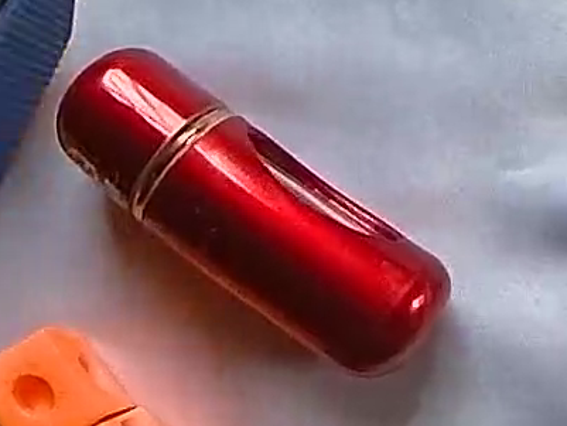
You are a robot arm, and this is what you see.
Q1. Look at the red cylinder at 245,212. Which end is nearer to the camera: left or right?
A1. the right end

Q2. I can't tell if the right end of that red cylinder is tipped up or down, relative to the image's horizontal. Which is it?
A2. down

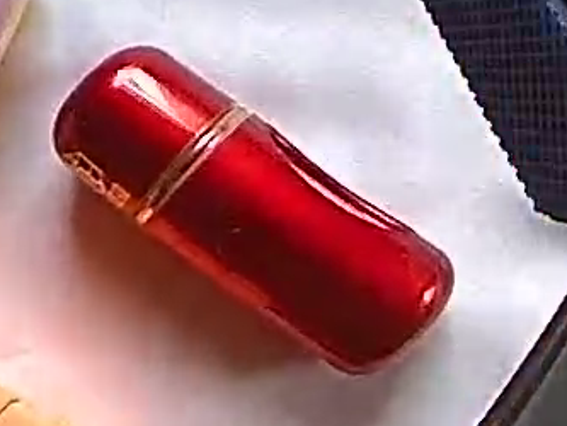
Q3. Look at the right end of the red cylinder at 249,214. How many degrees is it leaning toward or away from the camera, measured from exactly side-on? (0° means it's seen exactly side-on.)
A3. 1° away from the camera

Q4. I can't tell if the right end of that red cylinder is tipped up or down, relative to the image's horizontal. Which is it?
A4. down

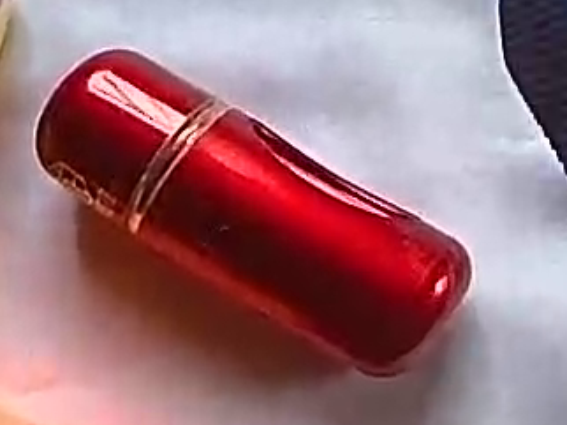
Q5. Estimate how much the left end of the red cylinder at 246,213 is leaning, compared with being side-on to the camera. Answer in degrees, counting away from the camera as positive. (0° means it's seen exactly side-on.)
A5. 8

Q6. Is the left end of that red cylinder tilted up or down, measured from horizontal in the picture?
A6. up

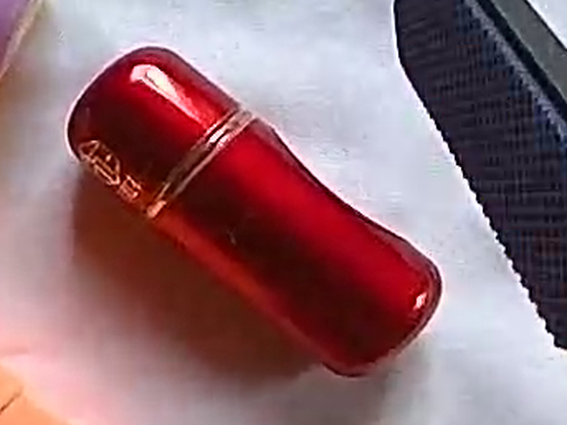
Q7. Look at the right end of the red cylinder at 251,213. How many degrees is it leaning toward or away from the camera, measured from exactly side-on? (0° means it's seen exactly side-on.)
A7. 0°

